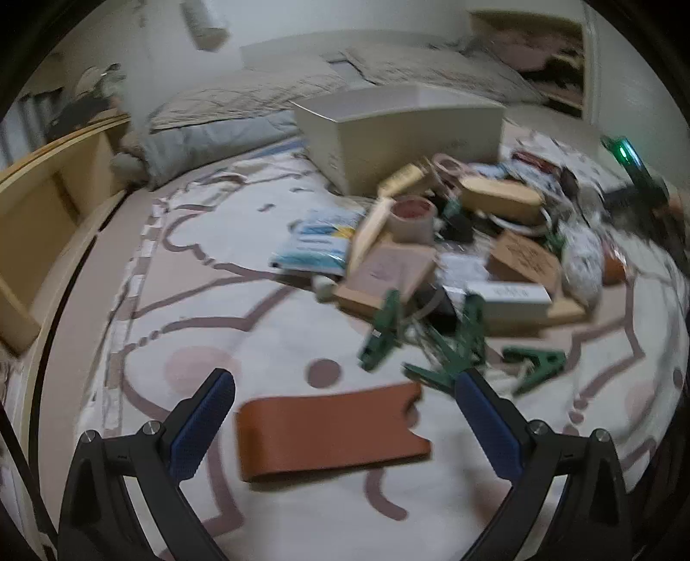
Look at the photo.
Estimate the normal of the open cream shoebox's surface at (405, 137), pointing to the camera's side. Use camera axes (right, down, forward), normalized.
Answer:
x=0.37, y=0.67, z=-0.64
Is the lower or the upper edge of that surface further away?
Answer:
Lower.
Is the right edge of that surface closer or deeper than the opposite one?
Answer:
Deeper.
